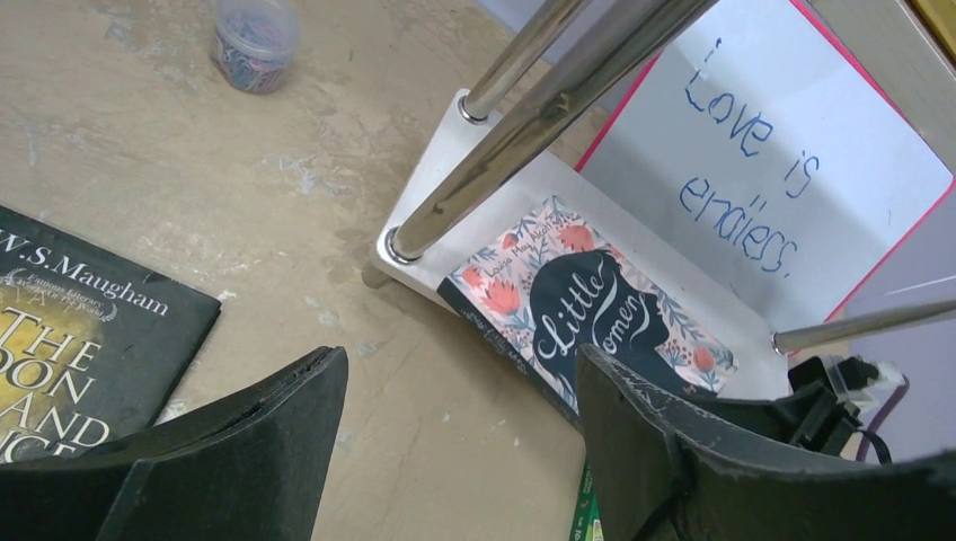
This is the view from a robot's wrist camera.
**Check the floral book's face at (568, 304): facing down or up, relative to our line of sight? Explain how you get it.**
Normal (right, down, forward): x=0.27, y=-0.46, z=-0.84
Result: Up.

